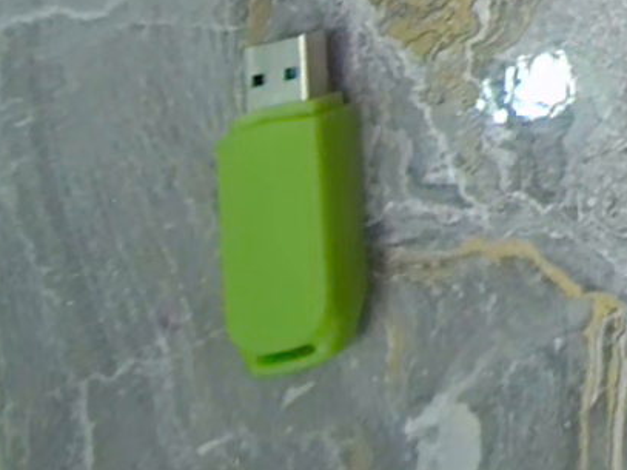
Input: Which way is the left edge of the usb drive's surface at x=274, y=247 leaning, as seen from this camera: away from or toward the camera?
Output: away from the camera
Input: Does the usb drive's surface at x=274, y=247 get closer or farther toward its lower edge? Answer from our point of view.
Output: farther
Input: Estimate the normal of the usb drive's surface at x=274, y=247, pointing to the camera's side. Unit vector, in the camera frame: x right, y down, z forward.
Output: (-0.67, 0.23, -0.71)
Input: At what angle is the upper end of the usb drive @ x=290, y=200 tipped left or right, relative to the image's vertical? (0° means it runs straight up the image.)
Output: 2 degrees left
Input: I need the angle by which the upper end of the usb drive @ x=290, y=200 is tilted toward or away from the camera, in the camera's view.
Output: 4 degrees toward the camera
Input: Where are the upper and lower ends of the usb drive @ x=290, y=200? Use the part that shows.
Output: x=285, y=37 and x=295, y=372
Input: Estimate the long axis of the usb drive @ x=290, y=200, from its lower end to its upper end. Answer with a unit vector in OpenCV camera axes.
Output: (-0.18, -0.98, -0.09)
